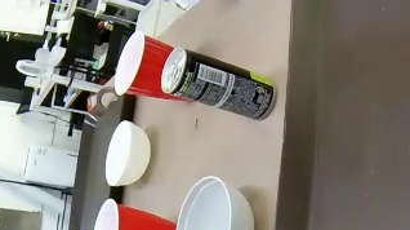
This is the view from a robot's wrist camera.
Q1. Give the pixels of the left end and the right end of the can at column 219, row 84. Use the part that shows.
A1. column 164, row 67 and column 273, row 104

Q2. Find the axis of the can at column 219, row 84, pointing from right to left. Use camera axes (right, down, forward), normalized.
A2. [-0.86, -0.26, -0.44]

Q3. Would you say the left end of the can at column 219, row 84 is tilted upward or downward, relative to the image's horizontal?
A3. Upward.

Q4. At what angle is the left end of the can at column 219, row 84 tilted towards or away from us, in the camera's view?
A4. Towards us by 27°.

